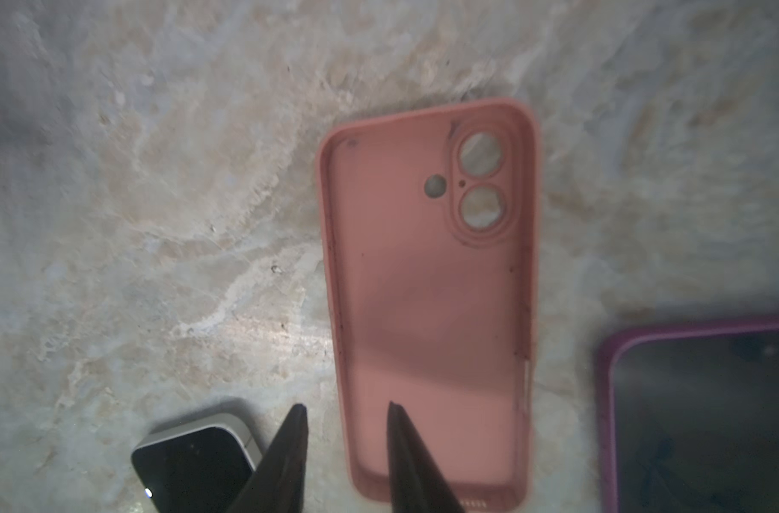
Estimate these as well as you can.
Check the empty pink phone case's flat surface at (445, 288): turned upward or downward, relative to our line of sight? Down
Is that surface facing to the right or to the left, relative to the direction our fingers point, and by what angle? 12 degrees left
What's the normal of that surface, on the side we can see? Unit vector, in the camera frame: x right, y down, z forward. [-0.05, 0.19, -0.98]
